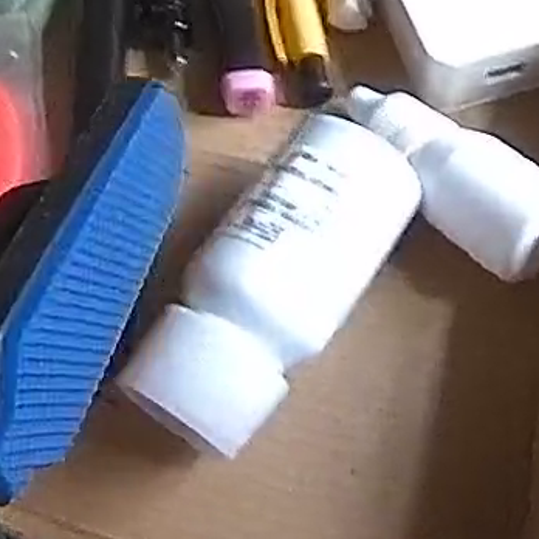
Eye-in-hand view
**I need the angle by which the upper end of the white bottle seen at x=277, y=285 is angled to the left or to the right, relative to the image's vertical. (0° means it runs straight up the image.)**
36° to the right

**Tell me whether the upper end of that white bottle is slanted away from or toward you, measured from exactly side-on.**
away from me

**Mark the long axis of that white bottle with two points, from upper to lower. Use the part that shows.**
x=382, y=137 and x=171, y=430

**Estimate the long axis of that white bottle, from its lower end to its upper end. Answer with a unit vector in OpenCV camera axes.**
(0.56, -0.79, 0.24)

